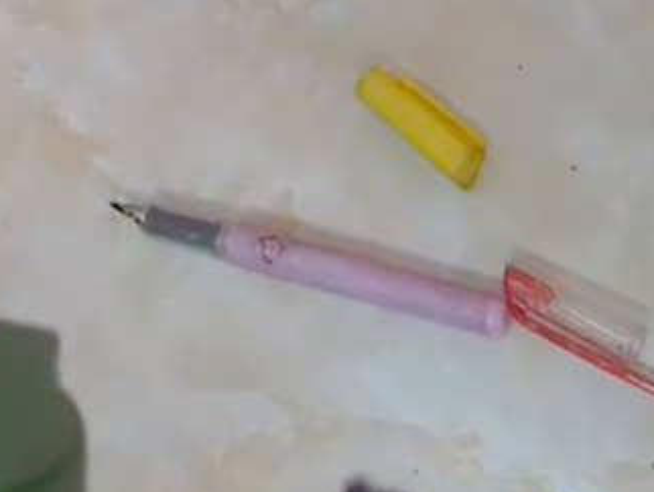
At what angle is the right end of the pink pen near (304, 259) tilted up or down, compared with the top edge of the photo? Down by 16 degrees.
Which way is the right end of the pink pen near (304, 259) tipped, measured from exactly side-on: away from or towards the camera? Towards the camera.
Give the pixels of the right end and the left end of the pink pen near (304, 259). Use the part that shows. (512, 316) and (112, 205)
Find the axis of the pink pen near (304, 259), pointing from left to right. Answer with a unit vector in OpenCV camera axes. x=0.92, y=0.20, z=-0.34
